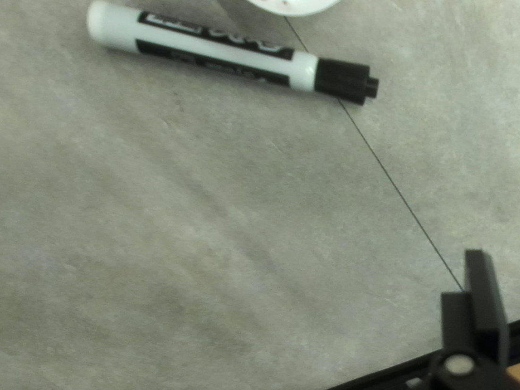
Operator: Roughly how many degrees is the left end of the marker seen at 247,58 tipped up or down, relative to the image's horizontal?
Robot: up by 14°
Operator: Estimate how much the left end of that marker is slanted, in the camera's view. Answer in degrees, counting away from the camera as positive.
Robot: 13
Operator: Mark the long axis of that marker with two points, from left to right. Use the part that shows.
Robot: 87,18 and 377,90
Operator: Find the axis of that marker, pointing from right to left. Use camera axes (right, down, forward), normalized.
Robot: x=-0.97, y=-0.18, z=0.16
